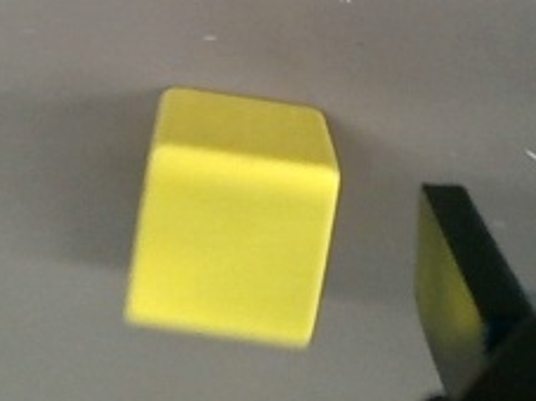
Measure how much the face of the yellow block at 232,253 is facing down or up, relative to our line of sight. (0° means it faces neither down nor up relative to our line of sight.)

26 deg down

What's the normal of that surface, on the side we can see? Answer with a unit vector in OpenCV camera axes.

x=-0.01, y=0.40, z=-0.92

